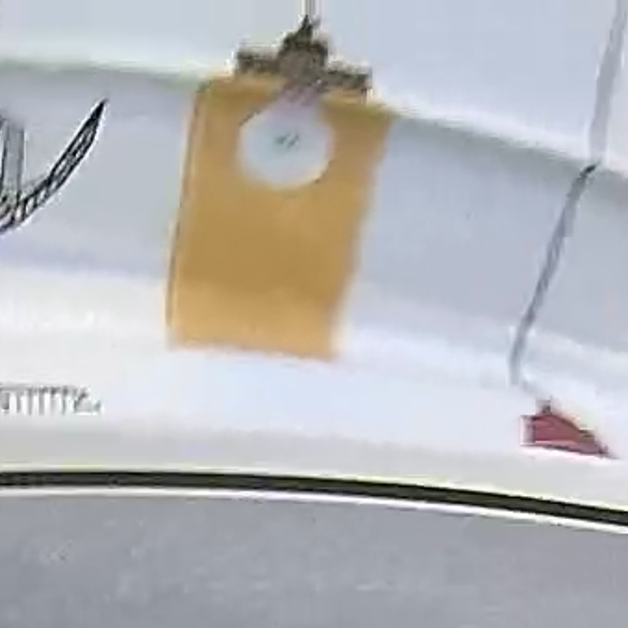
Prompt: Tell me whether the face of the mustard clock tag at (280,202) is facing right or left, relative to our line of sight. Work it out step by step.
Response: Normal (right, down, forward): (0.24, 0.39, -0.89)
Result: right

